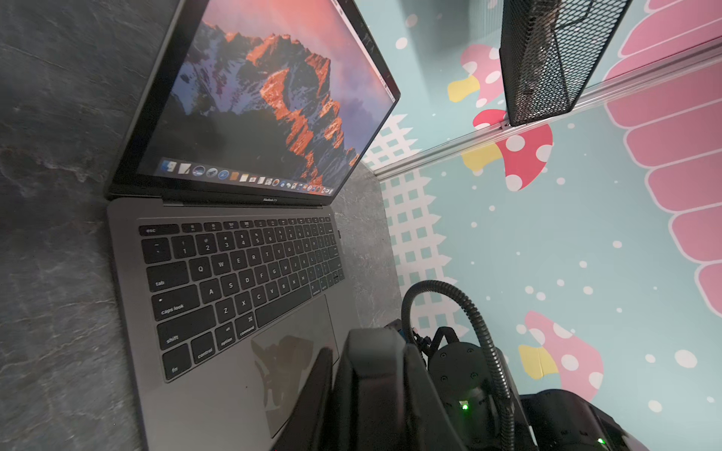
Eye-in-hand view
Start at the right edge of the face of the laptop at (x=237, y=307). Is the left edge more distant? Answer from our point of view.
no

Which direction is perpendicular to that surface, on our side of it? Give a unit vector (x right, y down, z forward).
x=0.90, y=-0.23, z=-0.37

